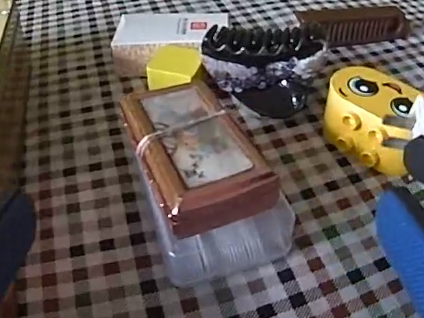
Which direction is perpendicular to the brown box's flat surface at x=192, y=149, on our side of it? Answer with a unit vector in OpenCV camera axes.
x=-0.01, y=-0.72, z=-0.70
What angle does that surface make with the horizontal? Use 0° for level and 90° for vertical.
2°.
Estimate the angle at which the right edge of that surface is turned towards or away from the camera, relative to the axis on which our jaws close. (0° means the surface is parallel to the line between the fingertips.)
2° towards.
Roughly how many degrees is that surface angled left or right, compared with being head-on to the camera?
3° left.
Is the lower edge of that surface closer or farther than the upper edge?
Closer.
